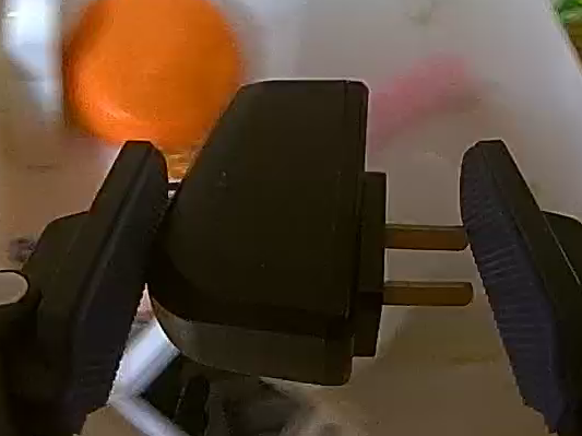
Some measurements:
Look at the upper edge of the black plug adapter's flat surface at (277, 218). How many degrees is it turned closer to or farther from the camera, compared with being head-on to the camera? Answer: Farther by 30 deg.
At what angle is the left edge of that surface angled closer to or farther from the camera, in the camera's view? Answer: Farther by 2 deg.
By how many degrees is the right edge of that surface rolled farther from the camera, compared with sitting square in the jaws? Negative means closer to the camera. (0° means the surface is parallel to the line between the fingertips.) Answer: -1
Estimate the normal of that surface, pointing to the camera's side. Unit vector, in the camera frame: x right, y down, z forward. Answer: [-0.02, -0.50, -0.87]
